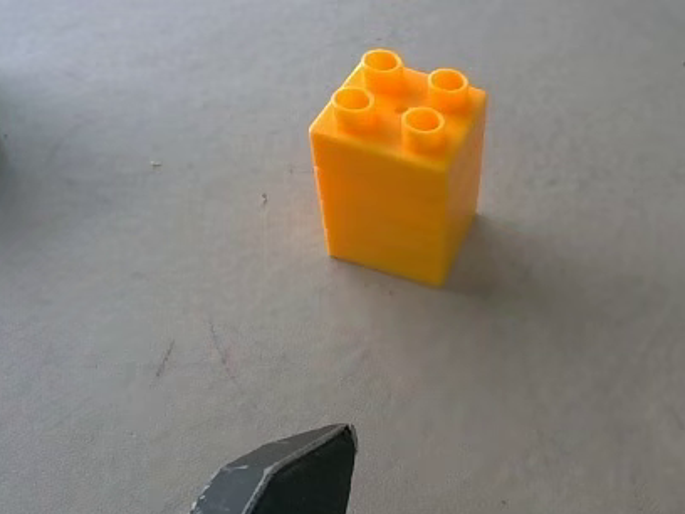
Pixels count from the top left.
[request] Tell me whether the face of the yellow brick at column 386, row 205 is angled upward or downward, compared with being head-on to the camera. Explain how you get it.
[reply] Normal (right, down, forward): x=-0.37, y=0.65, z=-0.67
Result: down
